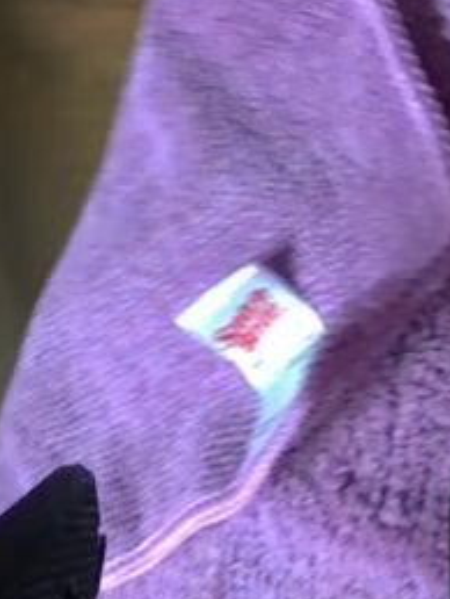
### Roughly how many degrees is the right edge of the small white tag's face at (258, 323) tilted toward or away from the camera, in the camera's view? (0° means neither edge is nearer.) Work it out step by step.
Normal (right, down, forward): x=-0.67, y=0.11, z=-0.73
Result: Toward by 40°.

